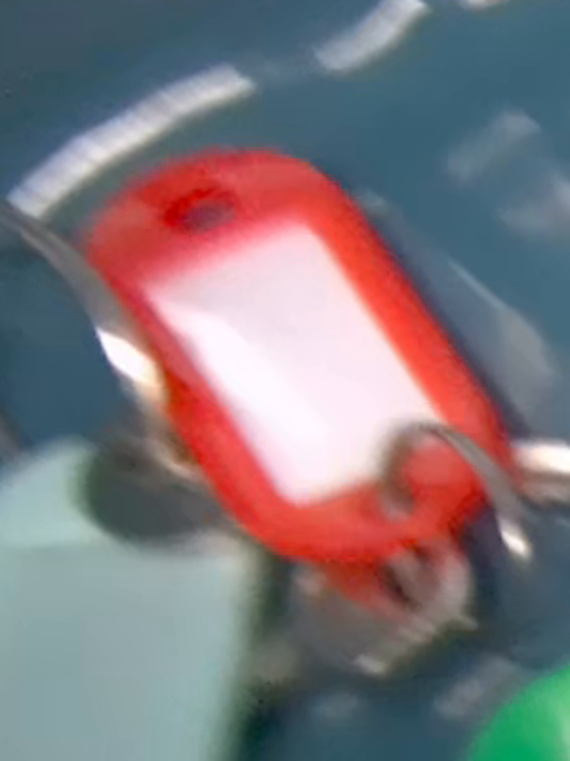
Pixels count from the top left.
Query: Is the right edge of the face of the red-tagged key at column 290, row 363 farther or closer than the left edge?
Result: closer
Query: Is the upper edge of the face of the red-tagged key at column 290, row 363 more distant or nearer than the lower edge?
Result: more distant
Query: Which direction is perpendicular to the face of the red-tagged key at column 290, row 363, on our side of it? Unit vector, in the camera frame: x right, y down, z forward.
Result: (-0.60, -0.49, -0.63)
